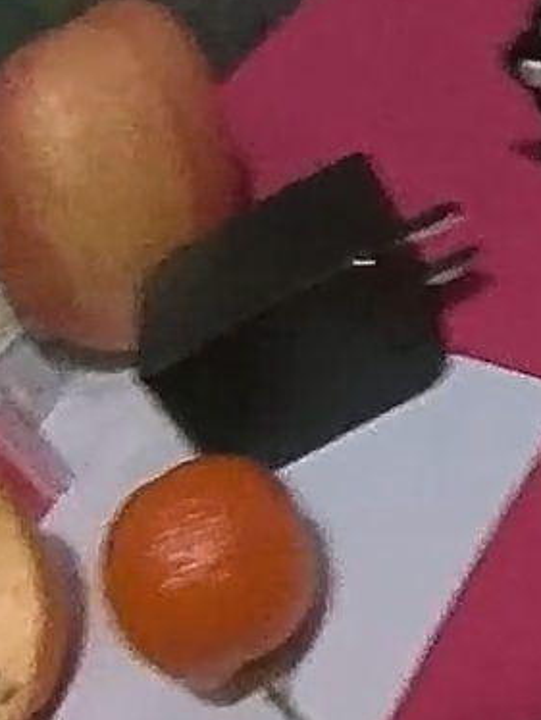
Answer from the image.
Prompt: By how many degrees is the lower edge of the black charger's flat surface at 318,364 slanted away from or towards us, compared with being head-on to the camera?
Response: 36 deg away

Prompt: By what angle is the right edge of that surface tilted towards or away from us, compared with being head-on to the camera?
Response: 5 deg away

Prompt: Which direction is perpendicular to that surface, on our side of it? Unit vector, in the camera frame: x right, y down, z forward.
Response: x=0.04, y=0.59, z=-0.81

